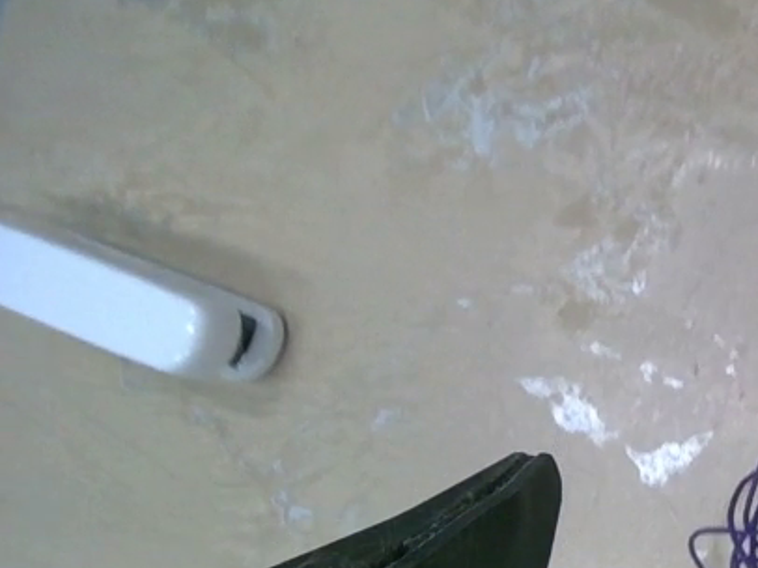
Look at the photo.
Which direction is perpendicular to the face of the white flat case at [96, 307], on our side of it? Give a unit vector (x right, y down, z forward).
x=-0.56, y=-0.15, z=-0.82

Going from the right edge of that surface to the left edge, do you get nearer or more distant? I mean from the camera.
More distant.

